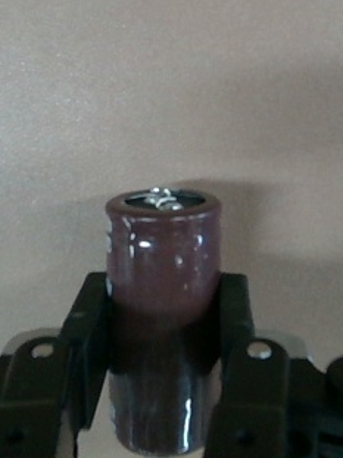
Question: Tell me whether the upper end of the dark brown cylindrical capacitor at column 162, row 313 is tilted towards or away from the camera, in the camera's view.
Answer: Towards the camera

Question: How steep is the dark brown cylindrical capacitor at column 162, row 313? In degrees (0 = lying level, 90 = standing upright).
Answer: 3 deg

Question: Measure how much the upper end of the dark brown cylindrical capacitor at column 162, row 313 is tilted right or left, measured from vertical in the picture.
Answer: 0 deg

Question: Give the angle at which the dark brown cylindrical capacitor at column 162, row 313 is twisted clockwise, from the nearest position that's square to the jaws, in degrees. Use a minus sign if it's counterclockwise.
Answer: 2

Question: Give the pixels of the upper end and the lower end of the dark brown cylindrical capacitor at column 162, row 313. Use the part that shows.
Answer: column 163, row 189 and column 162, row 454

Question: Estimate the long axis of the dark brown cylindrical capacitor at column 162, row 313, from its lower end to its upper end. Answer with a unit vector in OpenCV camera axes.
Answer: [0.00, -0.97, -0.26]

